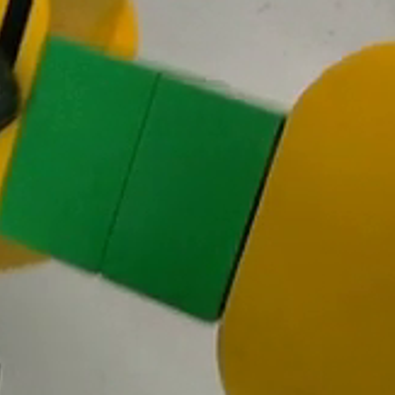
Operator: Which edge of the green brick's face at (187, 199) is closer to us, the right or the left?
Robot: The right edge.
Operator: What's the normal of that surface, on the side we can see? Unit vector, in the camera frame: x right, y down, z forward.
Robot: x=-0.34, y=0.08, z=-0.94
